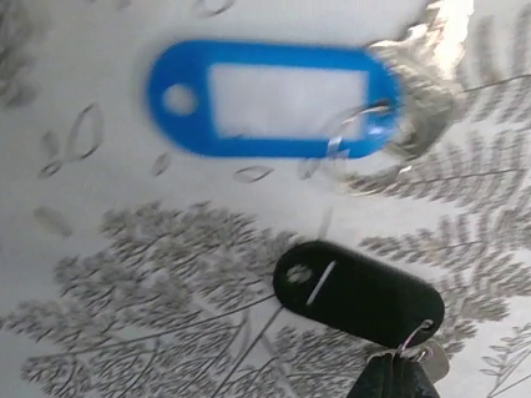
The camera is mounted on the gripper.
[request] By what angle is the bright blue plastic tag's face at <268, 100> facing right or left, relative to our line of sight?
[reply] right by 2 degrees
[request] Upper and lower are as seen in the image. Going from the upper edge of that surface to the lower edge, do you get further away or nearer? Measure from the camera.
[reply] further away
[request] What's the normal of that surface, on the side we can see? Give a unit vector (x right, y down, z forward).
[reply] [0.03, 0.40, -0.92]
